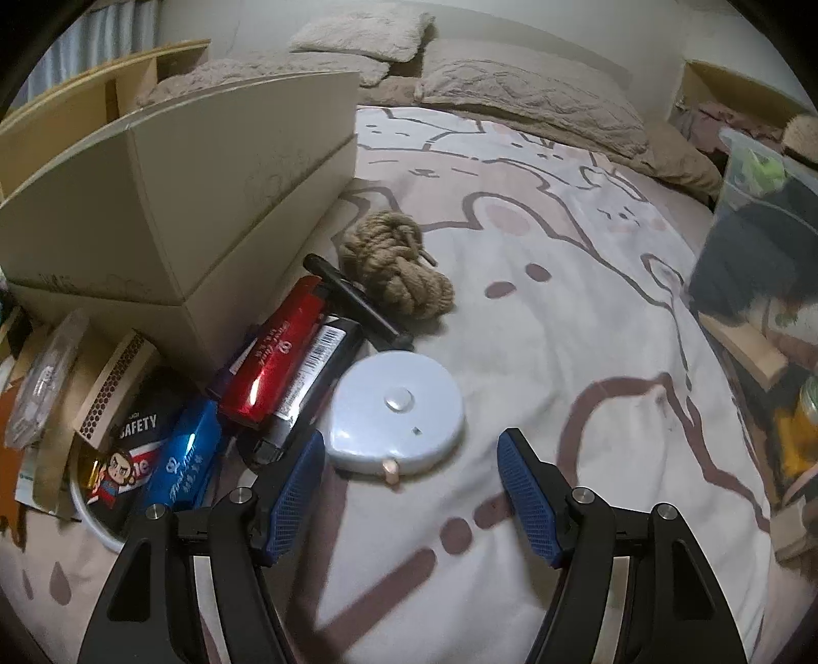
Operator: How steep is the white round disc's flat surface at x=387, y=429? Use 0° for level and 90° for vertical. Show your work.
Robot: Normal (right, down, forward): [0.08, -0.68, -0.73]
Up: [0.09, -0.67, -0.73]
Result: 1 degree.
